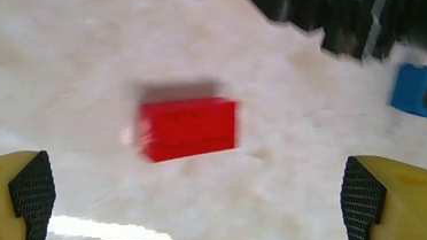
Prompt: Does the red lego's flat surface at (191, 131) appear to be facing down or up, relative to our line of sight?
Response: Down

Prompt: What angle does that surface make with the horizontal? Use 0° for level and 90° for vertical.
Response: 1°

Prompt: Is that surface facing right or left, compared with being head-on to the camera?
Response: Right

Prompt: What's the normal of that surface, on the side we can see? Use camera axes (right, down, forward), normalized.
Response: [0.54, 0.22, -0.81]

